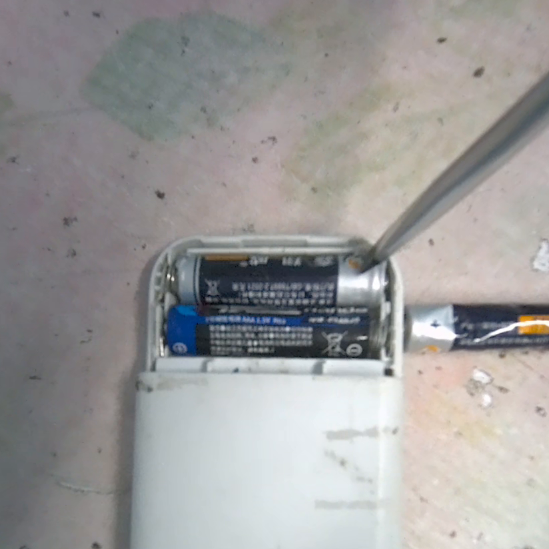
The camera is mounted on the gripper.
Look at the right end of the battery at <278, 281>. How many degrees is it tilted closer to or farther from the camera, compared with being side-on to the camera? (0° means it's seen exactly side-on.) Closer by 2 deg.
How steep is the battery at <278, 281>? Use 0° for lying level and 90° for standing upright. 2 deg.
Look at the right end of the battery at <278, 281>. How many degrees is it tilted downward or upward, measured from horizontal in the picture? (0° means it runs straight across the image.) 0 deg.
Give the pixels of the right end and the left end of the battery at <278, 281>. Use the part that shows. <386, 281> and <173, 281>
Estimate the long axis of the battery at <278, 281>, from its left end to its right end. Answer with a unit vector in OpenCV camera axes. (1.00, 0.00, -0.04)
